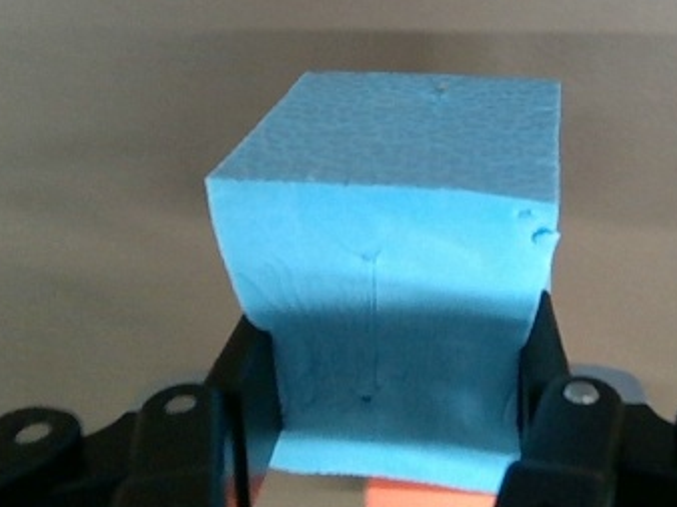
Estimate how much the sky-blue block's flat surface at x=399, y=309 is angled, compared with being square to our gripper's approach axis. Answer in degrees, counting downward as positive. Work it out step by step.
Normal (right, down, forward): [-0.22, 0.56, -0.80]
Fingers: [0.13, -0.35, 0.93]
Result: 14
